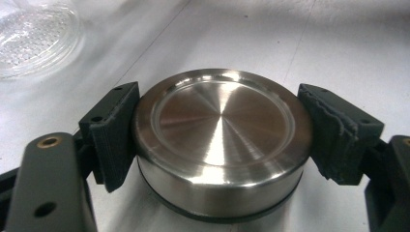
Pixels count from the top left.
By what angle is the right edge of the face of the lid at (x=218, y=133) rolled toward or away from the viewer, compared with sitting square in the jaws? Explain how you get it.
Normal (right, down, forward): (0.03, -0.69, -0.72)
Line between the fingertips: (1.00, 0.00, 0.00)
Result: Away by 2°

